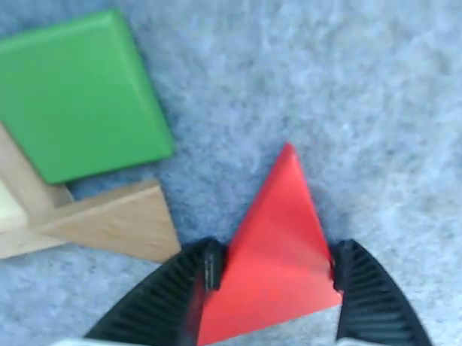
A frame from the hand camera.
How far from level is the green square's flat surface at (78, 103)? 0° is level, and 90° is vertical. 2°.
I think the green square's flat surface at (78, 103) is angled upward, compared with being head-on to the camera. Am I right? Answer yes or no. No.
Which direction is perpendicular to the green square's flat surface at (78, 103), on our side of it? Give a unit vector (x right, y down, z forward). [0.02, 0.56, -0.83]
